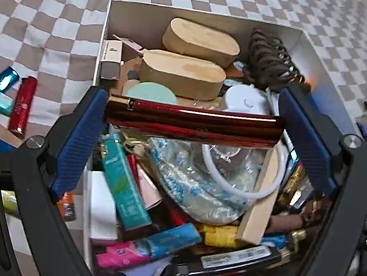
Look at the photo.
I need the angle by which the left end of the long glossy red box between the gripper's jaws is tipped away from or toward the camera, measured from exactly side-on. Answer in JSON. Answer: {"direction": "toward", "degrees": 4}
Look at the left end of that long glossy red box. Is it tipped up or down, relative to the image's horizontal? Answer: up
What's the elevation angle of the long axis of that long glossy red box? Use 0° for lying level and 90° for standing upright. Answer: 12°
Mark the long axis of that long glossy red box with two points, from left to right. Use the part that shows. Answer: [106, 108] and [283, 134]
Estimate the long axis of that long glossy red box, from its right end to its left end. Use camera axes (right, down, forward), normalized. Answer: x=-0.99, y=-0.15, z=-0.03
